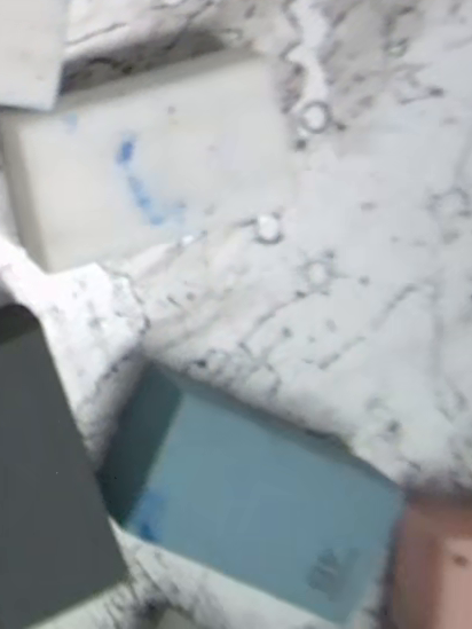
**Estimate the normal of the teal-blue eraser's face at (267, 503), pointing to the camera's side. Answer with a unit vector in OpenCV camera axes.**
(0.58, 0.38, -0.72)

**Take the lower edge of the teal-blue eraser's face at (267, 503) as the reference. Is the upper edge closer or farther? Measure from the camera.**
closer

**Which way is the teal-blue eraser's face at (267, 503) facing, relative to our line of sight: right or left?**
right

